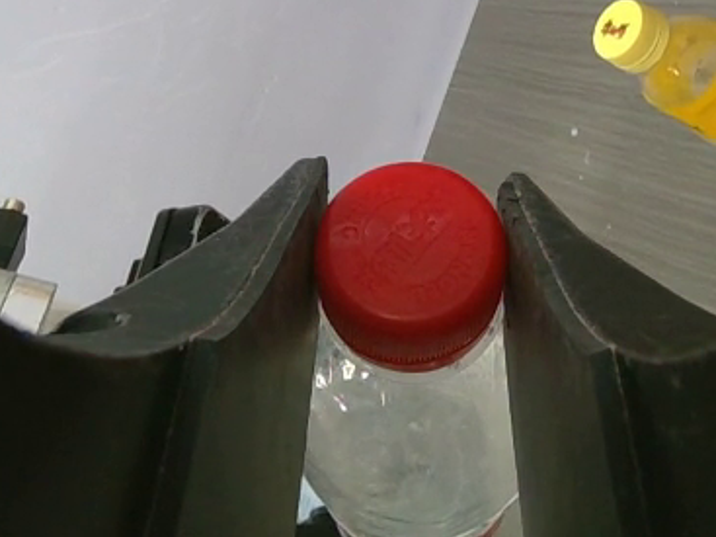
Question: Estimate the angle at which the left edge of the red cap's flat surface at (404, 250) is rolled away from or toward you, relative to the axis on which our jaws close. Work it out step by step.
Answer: Normal (right, down, forward): (-0.12, -0.39, -0.91)
Line between the fingertips: (1.00, 0.02, -0.08)
Result: 3° away

